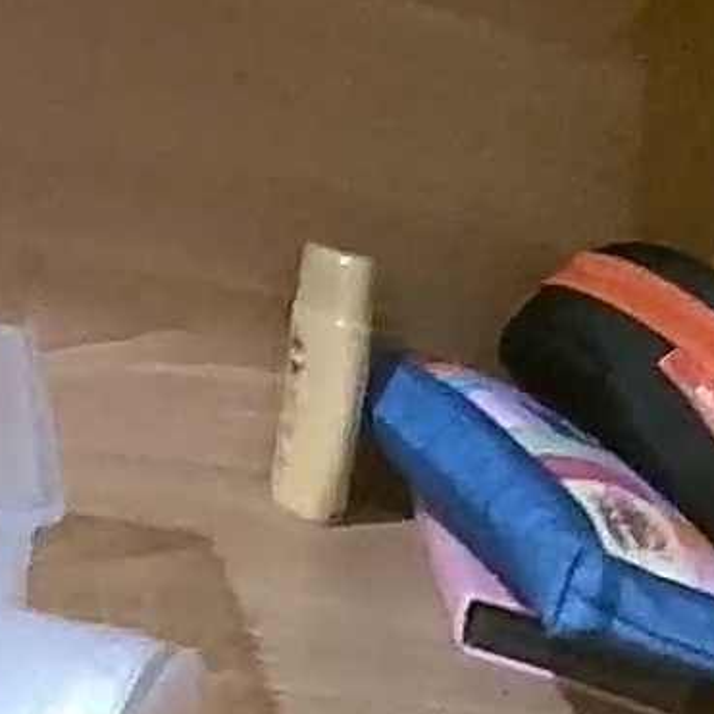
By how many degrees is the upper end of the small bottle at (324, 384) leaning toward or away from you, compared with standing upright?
toward me by 2°
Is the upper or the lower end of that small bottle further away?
the lower end
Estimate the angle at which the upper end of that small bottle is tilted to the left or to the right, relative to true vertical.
to the left by 1°
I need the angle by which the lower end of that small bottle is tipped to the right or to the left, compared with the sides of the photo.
to the left by 6°
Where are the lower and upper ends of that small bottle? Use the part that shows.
(306, 519) and (336, 248)
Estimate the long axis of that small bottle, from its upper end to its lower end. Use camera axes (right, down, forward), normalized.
[-0.17, 0.97, 0.18]
